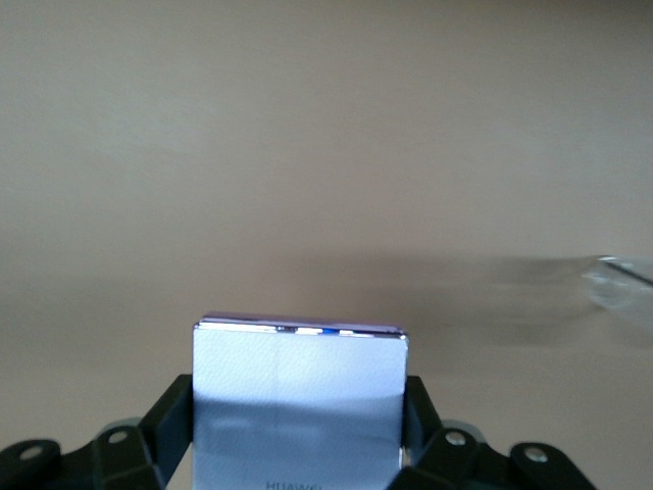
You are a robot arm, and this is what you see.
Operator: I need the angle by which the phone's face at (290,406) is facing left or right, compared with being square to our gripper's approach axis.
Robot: 2° left.
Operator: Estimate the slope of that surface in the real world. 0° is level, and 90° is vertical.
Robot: 8°.
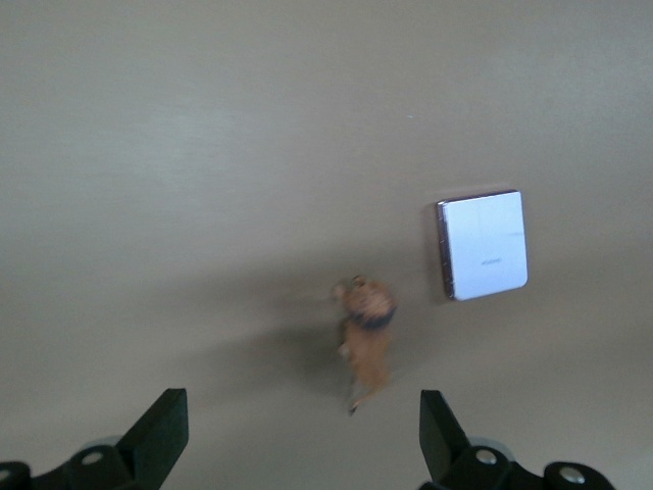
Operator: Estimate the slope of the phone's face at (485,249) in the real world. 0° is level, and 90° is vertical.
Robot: 3°.
